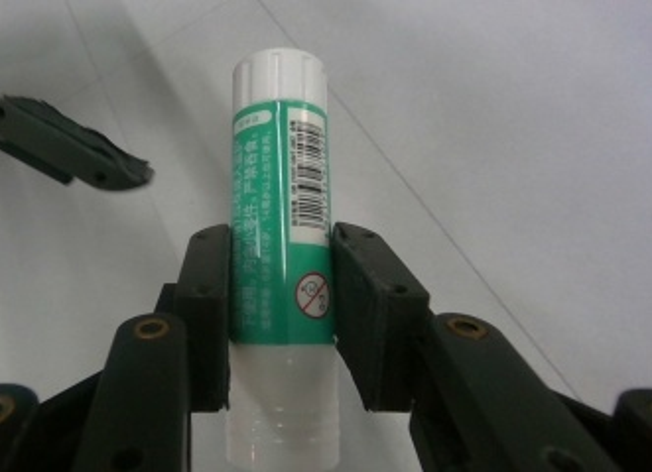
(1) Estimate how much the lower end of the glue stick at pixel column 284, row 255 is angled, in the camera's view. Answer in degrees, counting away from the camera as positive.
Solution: -7
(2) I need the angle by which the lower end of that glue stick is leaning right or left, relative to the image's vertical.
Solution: Right by 1°.
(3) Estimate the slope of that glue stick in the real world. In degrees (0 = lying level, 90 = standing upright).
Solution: 13°.
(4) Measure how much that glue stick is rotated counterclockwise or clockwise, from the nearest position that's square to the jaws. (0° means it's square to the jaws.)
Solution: Counterclockwise by 1°.
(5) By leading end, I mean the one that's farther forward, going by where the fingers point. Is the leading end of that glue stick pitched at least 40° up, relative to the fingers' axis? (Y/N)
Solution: Y
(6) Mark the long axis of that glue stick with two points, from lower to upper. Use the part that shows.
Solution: column 288, row 471 and column 280, row 49
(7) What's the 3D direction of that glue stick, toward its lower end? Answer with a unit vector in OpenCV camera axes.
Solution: (0.03, 0.99, -0.14)
